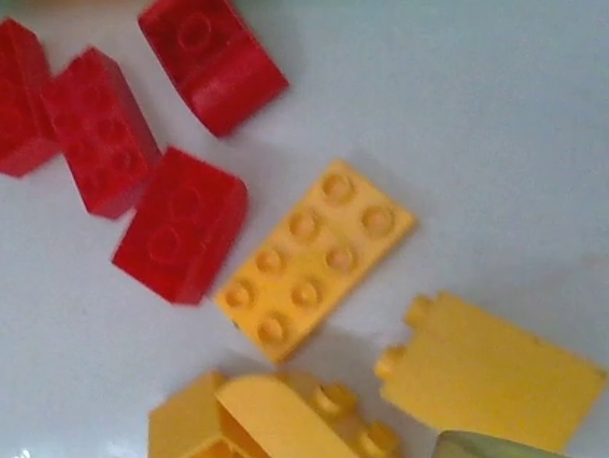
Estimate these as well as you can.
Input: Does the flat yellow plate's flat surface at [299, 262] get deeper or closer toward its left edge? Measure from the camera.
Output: Deeper.
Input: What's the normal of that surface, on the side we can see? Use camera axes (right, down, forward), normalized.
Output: x=-0.29, y=-0.16, z=-0.94
